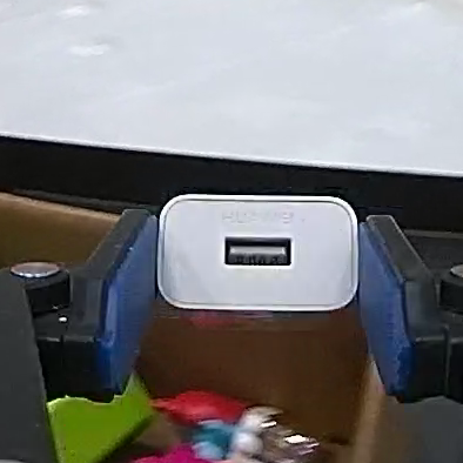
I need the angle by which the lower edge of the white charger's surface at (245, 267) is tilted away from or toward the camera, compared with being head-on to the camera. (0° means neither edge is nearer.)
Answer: 7° away
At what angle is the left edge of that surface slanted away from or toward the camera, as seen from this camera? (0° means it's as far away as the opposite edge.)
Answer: 2° away
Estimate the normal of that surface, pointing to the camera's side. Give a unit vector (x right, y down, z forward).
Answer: (-0.05, 0.09, -1.00)
